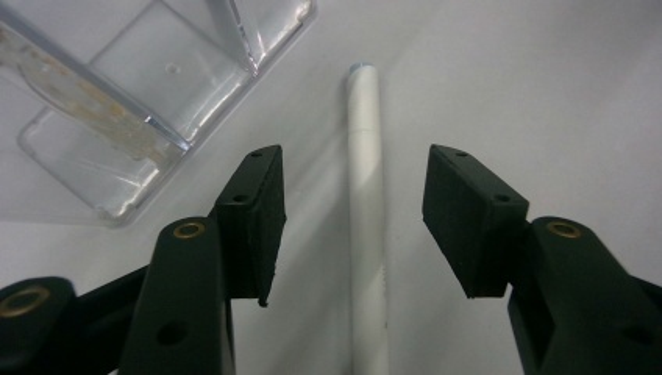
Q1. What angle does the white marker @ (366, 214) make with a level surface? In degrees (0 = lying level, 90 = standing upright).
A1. 4°

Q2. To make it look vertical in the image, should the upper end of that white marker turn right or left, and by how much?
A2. Turn it right by 2°

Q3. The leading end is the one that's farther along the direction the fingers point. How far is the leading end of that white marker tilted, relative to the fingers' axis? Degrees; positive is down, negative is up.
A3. -68

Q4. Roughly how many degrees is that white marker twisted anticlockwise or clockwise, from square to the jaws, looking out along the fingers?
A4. Anticlockwise by 1°

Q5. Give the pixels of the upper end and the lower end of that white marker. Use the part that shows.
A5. (362, 64) and (370, 374)

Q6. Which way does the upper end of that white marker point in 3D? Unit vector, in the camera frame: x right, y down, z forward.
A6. [-0.02, -1.00, 0.08]

